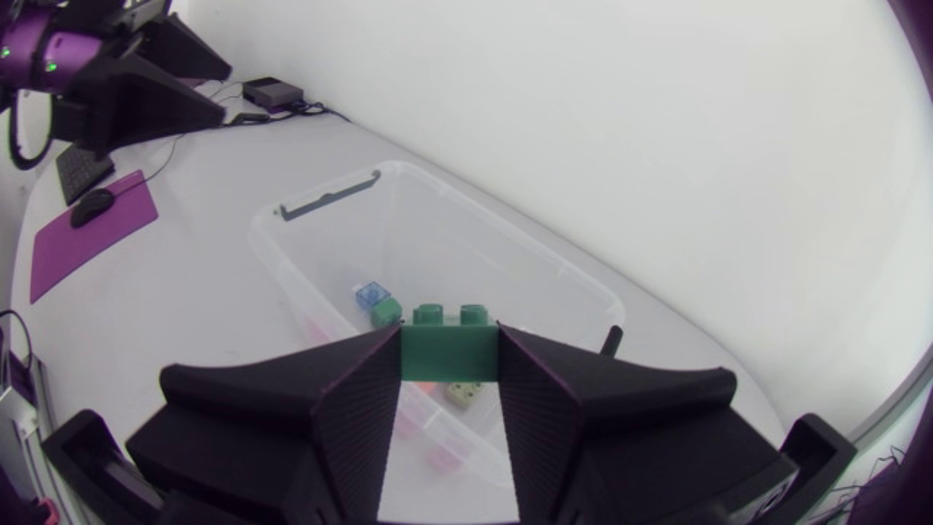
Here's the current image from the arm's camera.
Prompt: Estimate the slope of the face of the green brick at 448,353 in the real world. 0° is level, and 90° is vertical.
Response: 51°.

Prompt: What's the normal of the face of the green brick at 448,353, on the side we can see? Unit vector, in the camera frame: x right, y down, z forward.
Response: x=0.01, y=0.04, z=-1.00

